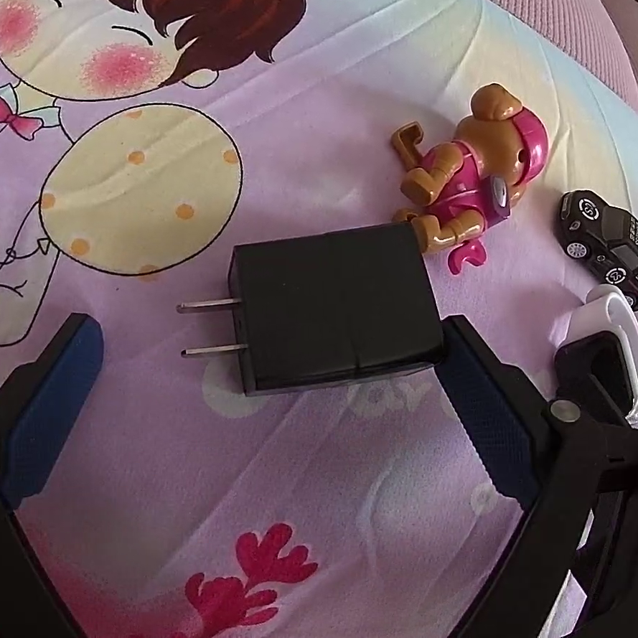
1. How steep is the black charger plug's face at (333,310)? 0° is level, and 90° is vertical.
10 deg
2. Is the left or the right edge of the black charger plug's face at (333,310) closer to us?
left
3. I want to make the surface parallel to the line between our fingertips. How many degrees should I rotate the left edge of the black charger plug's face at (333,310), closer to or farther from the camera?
turn it farther from the camera by 2 deg
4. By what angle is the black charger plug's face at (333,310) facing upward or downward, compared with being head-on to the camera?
up by 16 deg
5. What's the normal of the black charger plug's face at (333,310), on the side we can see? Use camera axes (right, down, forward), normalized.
(0.16, -0.25, -0.95)
